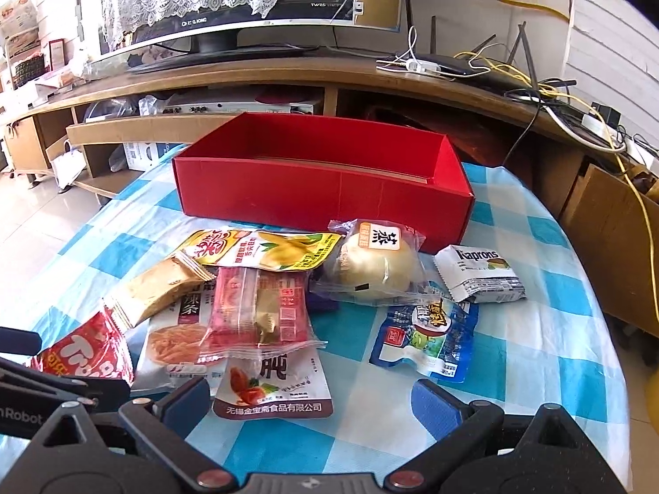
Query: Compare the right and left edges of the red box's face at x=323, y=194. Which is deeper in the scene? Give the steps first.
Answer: Normal (right, down, forward): x=-0.19, y=0.59, z=-0.79
Result: Left.
